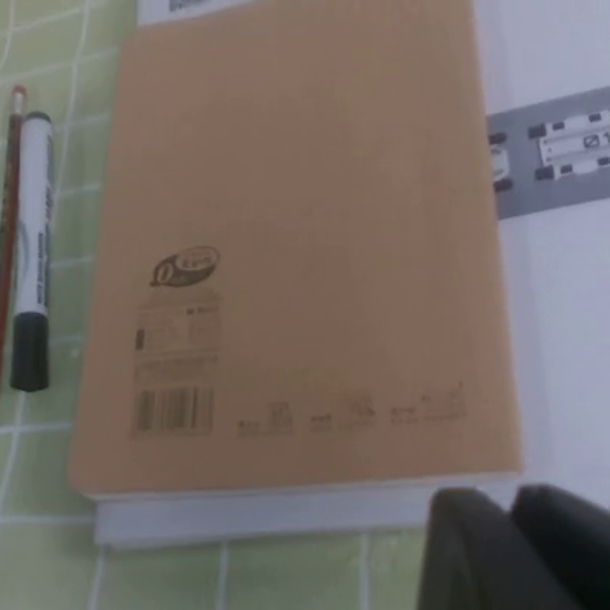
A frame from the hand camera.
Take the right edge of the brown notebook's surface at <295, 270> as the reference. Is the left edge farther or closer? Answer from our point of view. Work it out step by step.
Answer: Normal (right, down, forward): (-0.23, -0.51, -0.83)
Result: farther
